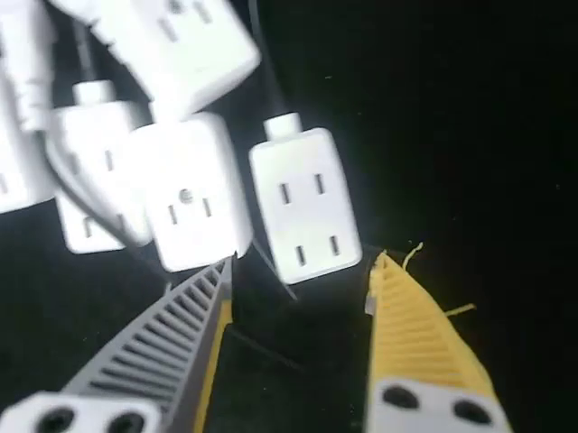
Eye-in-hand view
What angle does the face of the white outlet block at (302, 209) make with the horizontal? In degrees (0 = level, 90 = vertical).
7 degrees
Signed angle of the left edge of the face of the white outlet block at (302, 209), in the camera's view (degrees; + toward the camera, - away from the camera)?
0
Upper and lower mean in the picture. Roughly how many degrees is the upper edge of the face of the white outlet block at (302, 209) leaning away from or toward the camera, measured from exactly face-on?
8 degrees toward
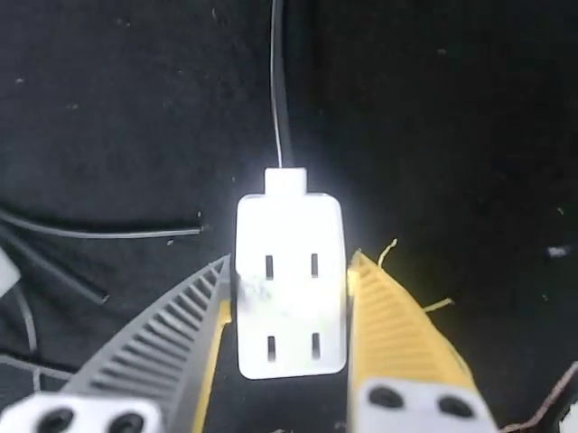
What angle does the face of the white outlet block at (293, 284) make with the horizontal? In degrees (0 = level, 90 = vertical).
22 degrees
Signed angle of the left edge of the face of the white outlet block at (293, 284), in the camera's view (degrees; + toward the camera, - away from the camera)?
2
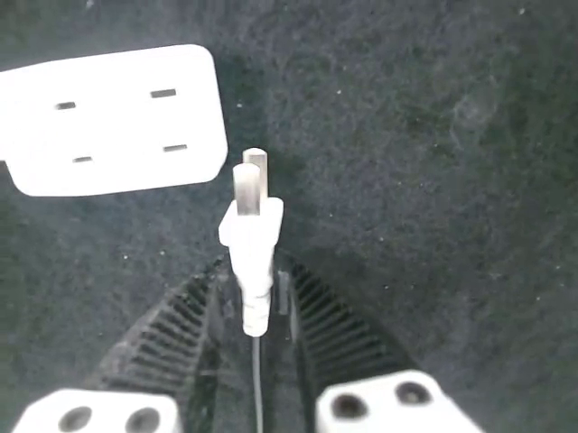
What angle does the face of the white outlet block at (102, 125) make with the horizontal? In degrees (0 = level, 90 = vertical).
3 degrees
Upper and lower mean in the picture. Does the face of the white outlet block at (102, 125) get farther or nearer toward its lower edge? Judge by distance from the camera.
Farther
